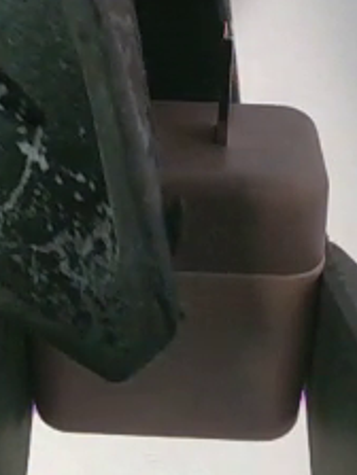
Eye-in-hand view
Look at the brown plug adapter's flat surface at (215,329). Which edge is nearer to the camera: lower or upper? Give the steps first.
Normal (right, down, forward): (0.00, 0.49, -0.87)
Result: The upper edge.
